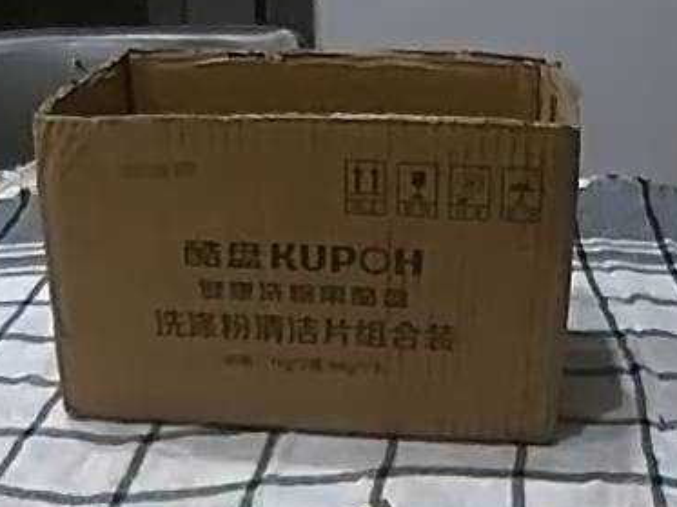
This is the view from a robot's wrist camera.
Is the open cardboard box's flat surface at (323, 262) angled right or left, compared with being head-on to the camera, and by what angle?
8° left.
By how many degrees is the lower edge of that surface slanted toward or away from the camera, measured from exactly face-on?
23° away from the camera.
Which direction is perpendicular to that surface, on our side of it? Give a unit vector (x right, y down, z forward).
[-0.12, 0.38, -0.92]
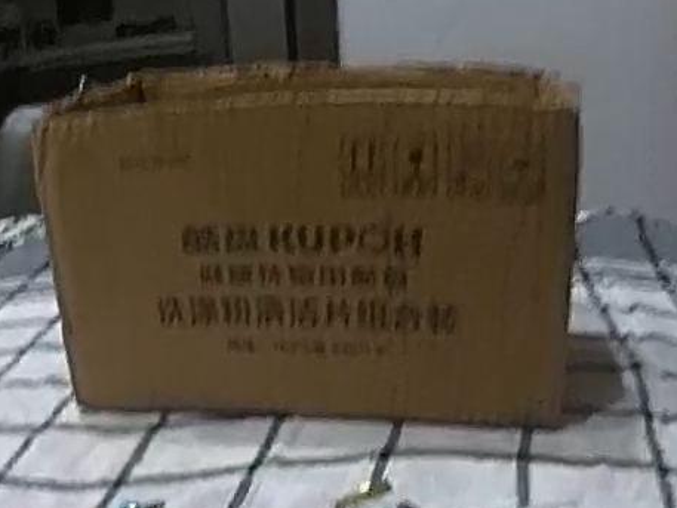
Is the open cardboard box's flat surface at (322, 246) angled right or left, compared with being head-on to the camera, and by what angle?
10° left.
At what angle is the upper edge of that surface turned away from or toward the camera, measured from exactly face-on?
18° toward the camera.
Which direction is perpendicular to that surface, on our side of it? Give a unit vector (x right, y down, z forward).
[-0.15, 0.31, -0.94]
